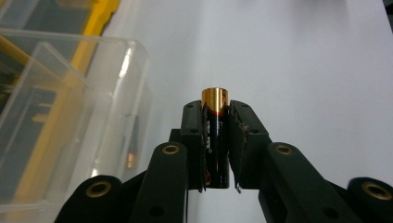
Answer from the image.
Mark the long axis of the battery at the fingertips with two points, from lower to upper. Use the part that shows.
(217, 188) and (214, 87)
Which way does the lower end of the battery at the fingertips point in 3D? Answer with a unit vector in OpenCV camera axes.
x=0.00, y=0.97, z=-0.24
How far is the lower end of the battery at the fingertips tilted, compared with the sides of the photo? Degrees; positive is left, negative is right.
-1
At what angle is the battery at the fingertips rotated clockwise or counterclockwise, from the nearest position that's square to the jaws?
0°.
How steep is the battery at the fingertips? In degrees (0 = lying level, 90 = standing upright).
8°.
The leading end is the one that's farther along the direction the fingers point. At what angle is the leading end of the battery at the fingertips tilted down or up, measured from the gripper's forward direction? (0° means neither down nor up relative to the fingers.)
58° up.
